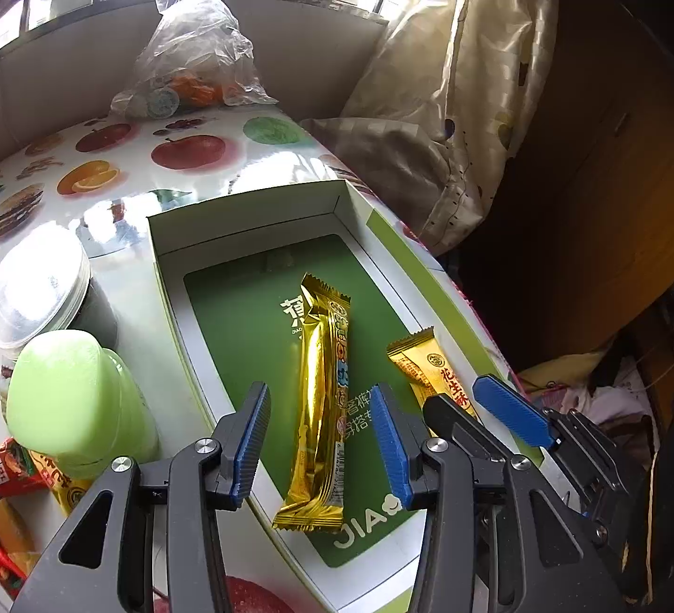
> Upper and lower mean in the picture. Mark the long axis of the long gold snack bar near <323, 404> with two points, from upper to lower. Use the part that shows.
<330, 274> and <314, 533>
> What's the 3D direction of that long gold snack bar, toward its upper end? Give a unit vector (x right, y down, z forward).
(0.03, -0.83, 0.55)
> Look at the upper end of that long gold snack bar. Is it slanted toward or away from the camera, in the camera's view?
Away from the camera
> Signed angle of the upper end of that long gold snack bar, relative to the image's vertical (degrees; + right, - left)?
4
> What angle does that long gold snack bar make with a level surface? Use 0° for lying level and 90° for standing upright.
1°
